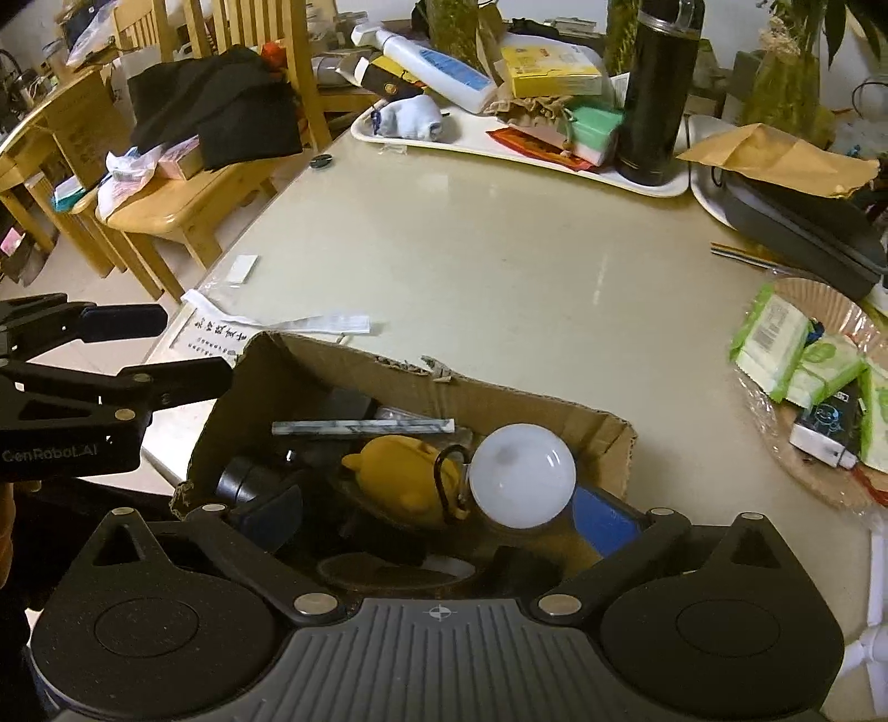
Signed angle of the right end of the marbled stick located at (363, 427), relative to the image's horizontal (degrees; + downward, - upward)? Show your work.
Ends: right (456, 424); left (271, 429)
Result: -1
